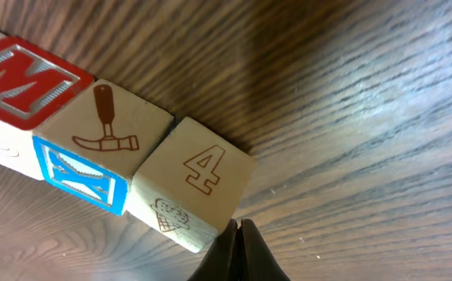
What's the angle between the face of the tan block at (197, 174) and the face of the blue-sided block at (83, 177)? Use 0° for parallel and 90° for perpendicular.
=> 76 degrees
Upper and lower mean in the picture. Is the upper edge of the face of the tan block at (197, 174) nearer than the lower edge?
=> No
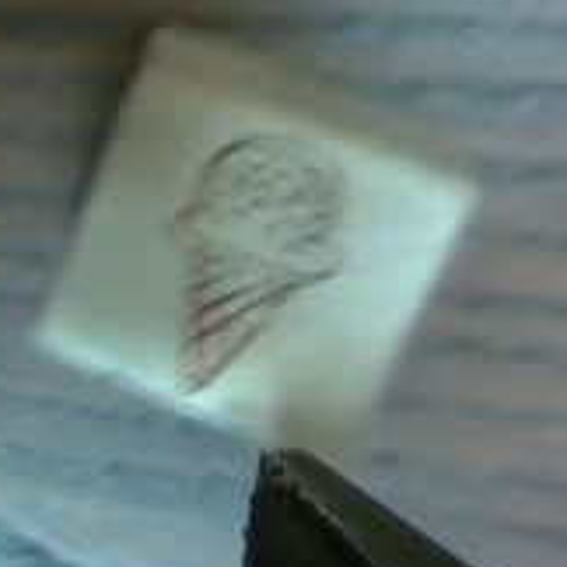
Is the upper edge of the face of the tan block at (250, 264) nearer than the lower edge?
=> Yes
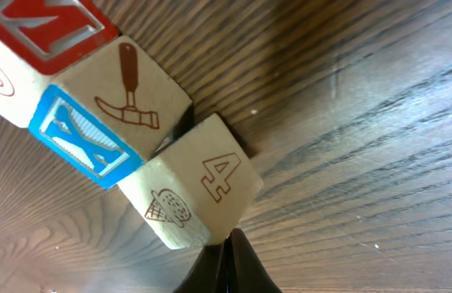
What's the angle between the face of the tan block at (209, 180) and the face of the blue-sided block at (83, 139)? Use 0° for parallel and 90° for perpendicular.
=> 71 degrees
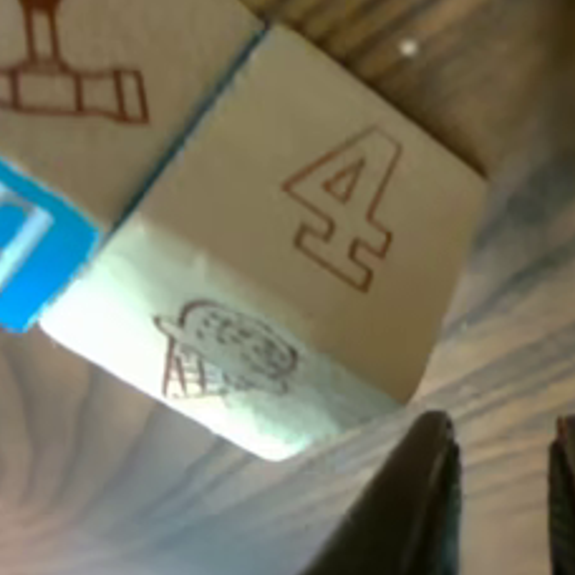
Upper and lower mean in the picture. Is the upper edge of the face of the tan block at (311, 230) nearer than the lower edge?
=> No
